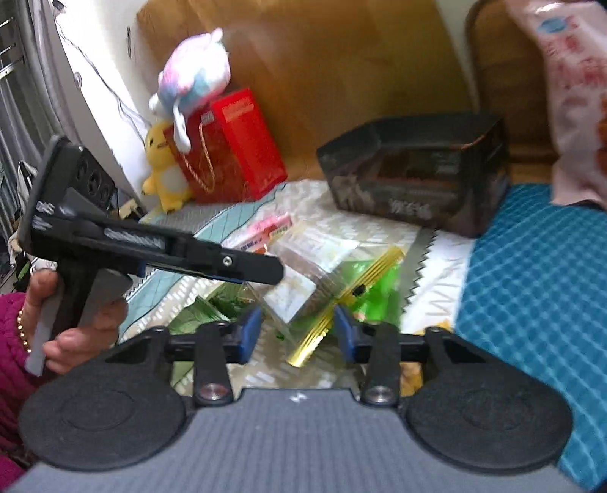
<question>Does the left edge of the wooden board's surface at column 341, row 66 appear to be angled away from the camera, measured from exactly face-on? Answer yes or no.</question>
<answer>yes</answer>
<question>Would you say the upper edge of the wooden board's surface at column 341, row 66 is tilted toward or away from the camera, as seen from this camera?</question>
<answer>toward</answer>
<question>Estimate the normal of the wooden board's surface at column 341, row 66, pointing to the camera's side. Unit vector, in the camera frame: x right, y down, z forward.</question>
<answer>[-0.62, 0.65, -0.45]</answer>
